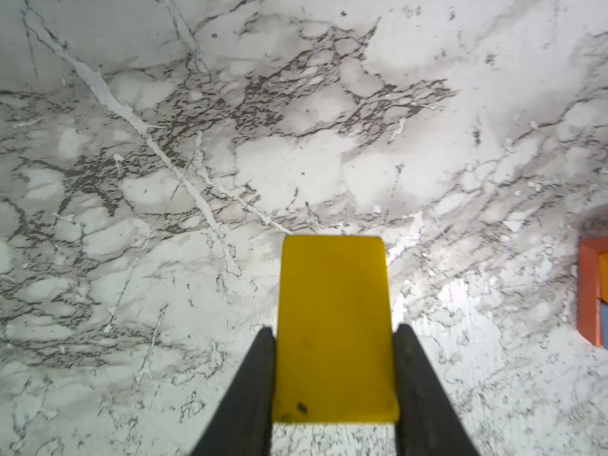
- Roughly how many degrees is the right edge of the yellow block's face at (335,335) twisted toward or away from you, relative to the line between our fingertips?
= Toward by 1°.
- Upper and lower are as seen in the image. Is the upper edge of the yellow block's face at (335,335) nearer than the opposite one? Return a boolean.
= False
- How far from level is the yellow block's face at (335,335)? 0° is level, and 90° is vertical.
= 46°.
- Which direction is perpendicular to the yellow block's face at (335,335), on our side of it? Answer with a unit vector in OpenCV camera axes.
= [-0.06, -0.41, -0.91]
